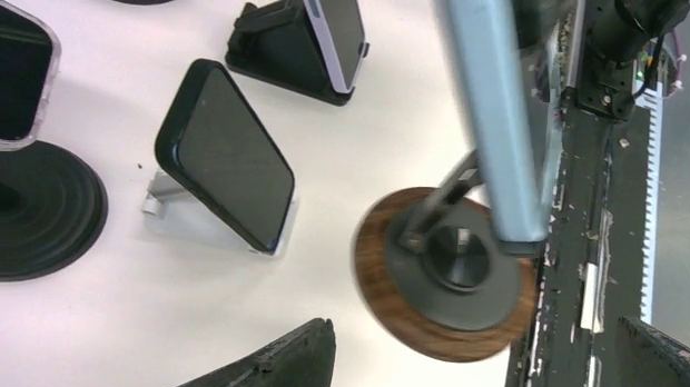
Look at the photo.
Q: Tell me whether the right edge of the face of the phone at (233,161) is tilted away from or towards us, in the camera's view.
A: away
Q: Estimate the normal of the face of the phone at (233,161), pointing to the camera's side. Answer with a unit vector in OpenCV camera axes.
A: [0.94, 0.12, -0.31]
